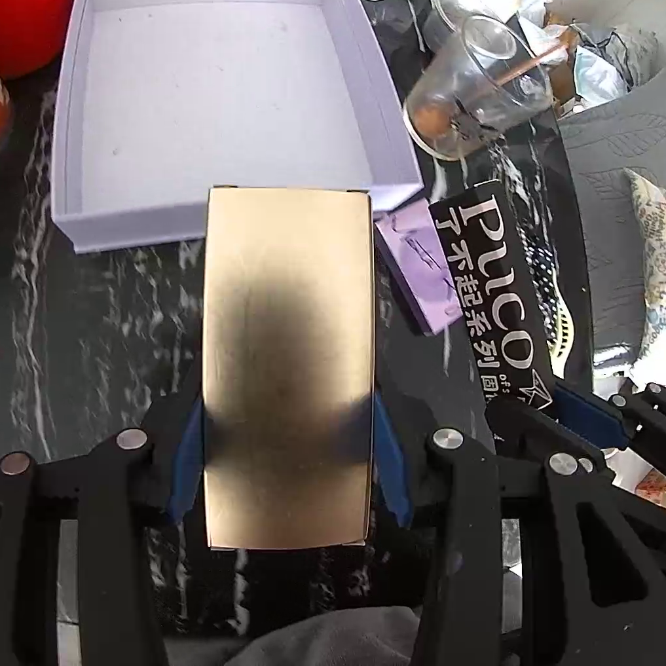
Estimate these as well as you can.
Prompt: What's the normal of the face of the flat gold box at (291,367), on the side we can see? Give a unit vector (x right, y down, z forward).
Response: (0.22, 0.05, -0.97)

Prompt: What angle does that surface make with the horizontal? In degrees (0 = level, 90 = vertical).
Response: 9°

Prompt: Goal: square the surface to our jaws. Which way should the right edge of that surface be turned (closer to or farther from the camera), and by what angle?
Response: turn it closer to the camera by 5°

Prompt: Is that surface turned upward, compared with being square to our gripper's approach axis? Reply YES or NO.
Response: YES

